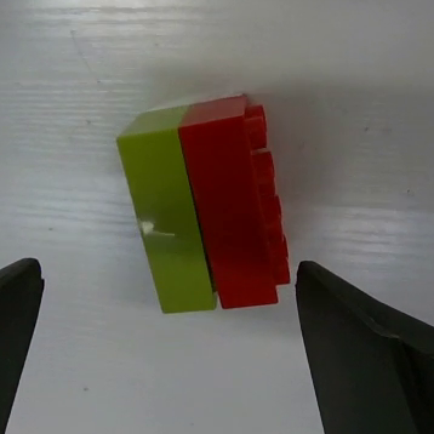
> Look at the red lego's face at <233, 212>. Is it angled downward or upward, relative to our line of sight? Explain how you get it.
Normal (right, down, forward): (-0.06, 0.43, -0.90)
Result: down
